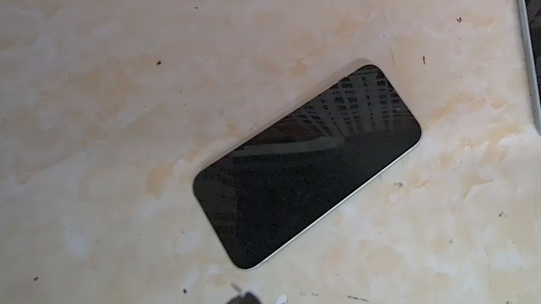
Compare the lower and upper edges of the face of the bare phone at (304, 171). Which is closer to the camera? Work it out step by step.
Normal (right, down, forward): [-0.27, -0.20, -0.94]
Result: the lower edge

